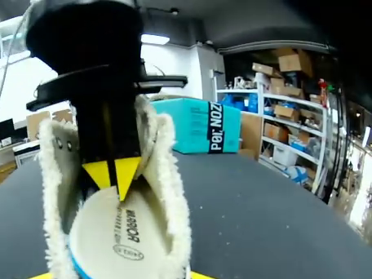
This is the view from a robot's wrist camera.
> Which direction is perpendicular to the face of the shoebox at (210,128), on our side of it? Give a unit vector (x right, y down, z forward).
(0.54, 0.15, -0.83)
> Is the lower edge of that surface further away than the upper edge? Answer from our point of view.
Yes
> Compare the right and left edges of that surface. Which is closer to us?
The left edge
